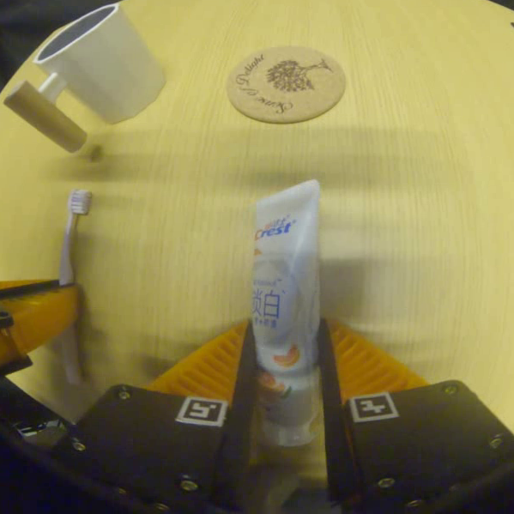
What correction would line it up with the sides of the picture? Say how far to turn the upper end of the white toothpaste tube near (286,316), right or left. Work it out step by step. Ends: upper (283,180); lower (290,447)
Result: Turn it 1 degree right.
